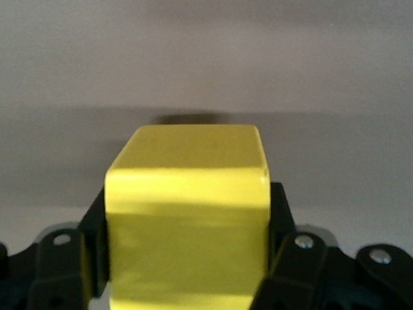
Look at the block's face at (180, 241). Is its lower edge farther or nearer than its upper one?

farther

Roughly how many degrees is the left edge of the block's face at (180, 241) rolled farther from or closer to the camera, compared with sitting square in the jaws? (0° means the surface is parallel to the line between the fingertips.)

closer by 3 degrees

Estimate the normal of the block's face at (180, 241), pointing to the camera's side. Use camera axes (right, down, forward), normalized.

x=0.01, y=0.31, z=-0.95

